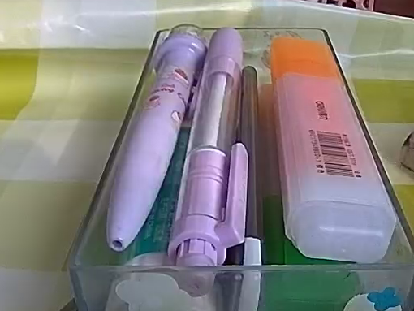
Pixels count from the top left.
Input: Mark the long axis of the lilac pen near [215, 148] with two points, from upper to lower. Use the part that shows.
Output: [221, 27] and [211, 268]
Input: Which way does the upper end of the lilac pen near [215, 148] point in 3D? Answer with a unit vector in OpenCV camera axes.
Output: x=0.03, y=-0.50, z=0.87
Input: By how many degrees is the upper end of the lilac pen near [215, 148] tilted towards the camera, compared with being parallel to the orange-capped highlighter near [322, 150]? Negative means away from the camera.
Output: 0
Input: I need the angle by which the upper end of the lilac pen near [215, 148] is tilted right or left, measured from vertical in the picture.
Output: 3° right.
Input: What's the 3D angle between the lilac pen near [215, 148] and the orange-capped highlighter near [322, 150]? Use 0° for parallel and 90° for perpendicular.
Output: 1°.
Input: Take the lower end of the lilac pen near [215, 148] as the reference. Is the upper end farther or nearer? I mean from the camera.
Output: Farther.
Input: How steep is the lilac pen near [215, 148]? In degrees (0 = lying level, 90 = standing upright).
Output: 1°.
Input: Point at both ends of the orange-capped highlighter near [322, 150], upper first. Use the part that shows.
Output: [295, 32] and [348, 269]
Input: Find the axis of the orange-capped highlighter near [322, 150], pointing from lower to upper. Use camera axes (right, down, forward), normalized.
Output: x=0.06, y=-0.49, z=0.87
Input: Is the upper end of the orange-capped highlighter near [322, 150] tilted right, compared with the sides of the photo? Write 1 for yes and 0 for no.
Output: 0
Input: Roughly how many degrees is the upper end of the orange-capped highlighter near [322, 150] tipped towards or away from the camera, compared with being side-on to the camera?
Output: 64° away.
